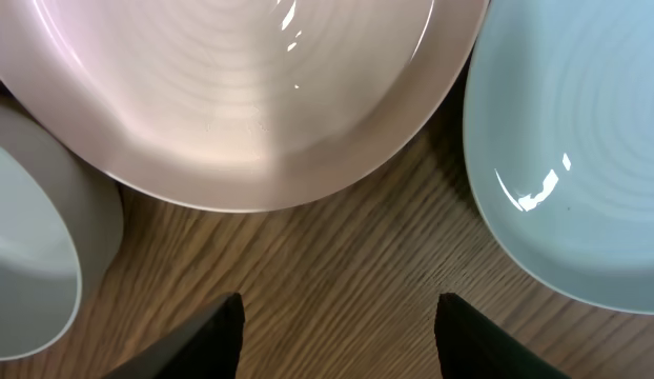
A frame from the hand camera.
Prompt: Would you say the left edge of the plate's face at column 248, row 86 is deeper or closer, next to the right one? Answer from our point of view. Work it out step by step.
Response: Normal (right, down, forward): (-0.08, 0.37, -0.93)
Result: deeper

